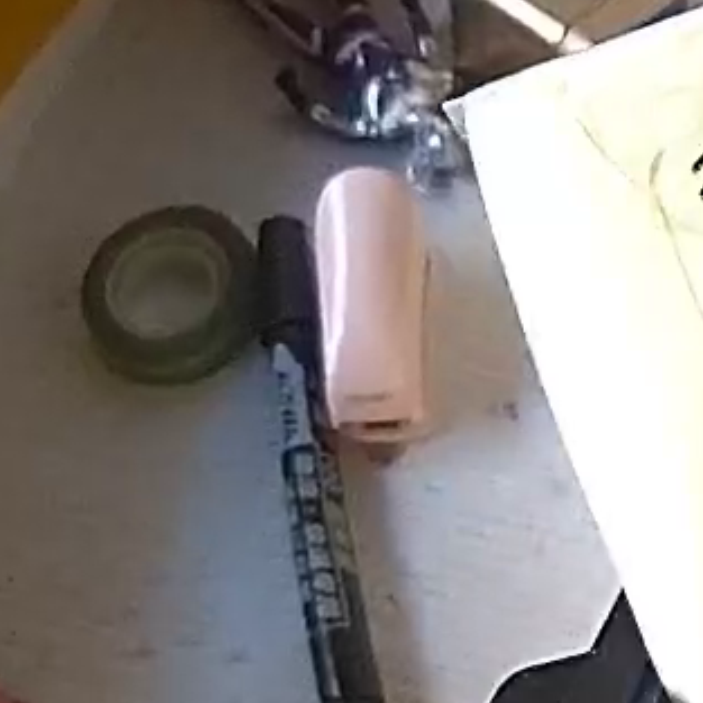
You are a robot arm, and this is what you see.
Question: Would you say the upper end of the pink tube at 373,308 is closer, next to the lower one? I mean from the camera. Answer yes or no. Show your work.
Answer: Ends: upper 369,167; lower 382,448
Axis, lower to upper (right, down, forward): (-0.04, -0.99, 0.15)
Result: no

